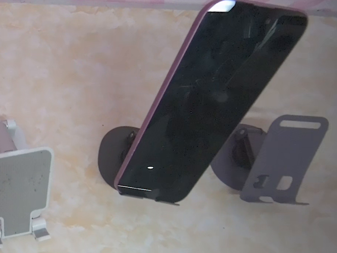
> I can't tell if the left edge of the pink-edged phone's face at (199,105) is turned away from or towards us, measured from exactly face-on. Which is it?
Towards
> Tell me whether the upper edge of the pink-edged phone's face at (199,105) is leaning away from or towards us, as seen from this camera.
Towards
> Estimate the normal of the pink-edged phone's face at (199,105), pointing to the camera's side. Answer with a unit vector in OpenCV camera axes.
(0.42, 0.34, -0.84)
